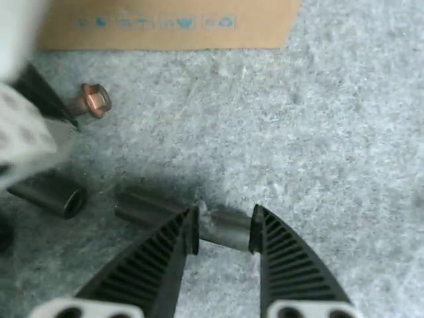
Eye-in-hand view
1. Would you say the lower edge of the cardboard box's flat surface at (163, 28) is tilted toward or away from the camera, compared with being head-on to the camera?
Away
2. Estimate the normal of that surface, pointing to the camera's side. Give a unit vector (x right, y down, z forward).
(0.04, 0.97, -0.23)
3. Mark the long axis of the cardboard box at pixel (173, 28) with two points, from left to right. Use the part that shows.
(35, 30) and (297, 27)
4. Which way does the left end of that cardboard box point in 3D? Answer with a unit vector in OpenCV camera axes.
(-1.00, 0.03, -0.03)
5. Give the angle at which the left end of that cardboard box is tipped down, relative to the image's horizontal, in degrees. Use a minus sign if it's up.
0
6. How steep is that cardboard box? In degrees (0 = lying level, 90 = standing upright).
1°
